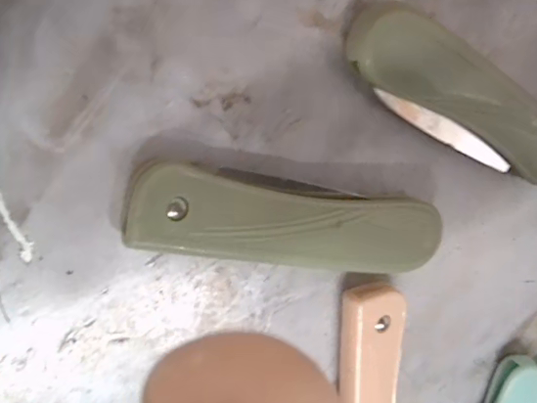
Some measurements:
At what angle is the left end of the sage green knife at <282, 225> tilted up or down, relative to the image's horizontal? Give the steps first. Ends: left <126, 201>; right <439, 249>
Result: 9 degrees up
